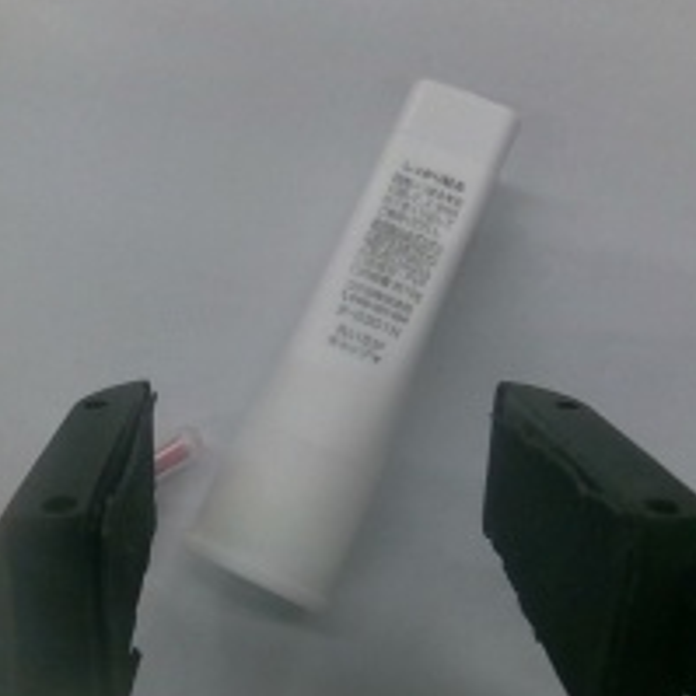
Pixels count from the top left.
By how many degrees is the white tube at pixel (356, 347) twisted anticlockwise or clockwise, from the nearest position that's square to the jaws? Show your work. Ends: upper (472, 94); lower (248, 583)
Axis, lower to upper (right, down, forward): x=0.39, y=-0.87, z=0.31
Fingers: x=-0.12, y=-0.24, z=0.96
Result: clockwise by 28 degrees
